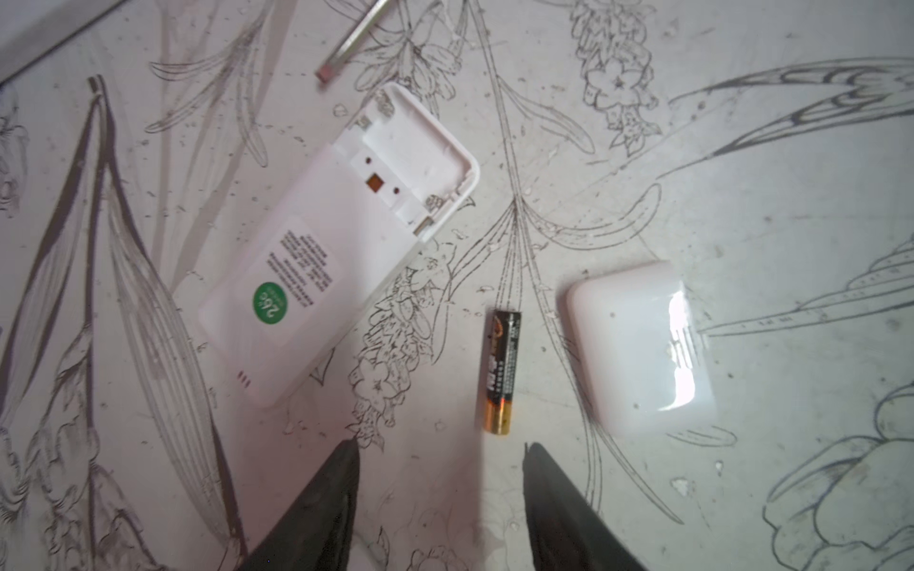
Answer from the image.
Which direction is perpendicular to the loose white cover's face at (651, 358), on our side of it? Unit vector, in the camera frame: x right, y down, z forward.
x=-0.16, y=0.01, z=-0.99
